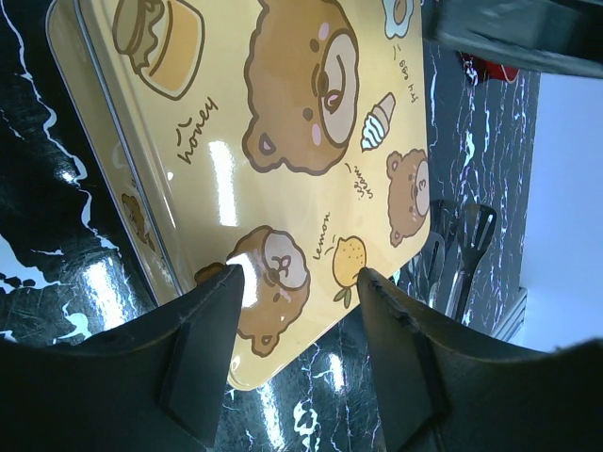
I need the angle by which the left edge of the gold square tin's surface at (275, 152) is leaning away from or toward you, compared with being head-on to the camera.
39° toward
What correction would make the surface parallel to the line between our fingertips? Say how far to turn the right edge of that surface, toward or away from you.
turn it 43° toward me
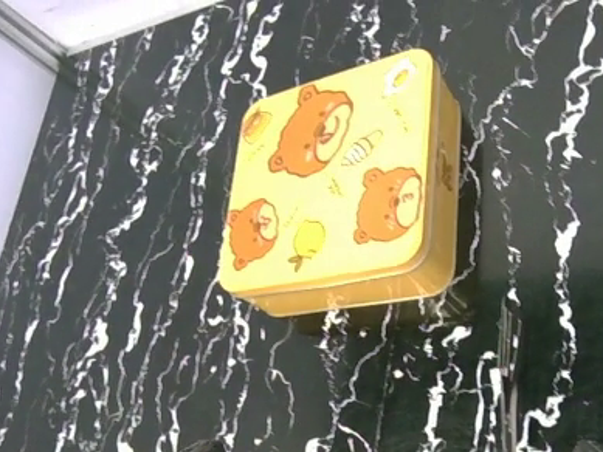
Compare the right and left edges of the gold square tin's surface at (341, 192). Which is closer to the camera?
right
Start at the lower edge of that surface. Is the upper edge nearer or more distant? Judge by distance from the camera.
more distant
